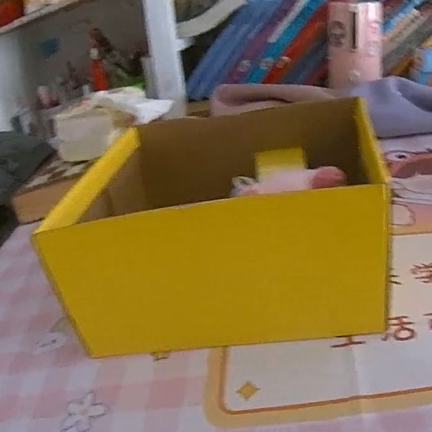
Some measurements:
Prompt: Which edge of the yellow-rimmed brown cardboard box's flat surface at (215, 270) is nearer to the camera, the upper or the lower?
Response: The upper edge

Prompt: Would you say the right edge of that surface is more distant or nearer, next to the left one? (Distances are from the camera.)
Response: Nearer

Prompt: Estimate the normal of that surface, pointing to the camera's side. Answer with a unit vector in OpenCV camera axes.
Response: x=-0.16, y=0.50, z=-0.85

